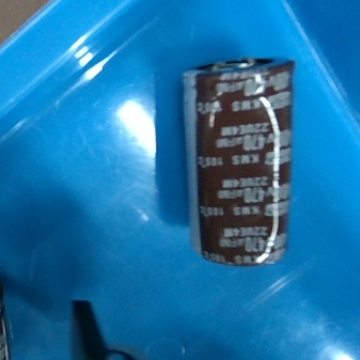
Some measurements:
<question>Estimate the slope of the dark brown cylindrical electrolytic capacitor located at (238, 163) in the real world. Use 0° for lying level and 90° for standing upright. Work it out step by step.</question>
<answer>Ends: upper (236, 60); lower (238, 264)
Axis, lower to upper (right, down, forward): x=-0.05, y=-0.93, z=-0.37
Up: x=0.35, y=0.31, z=-0.88
Result: 1°</answer>
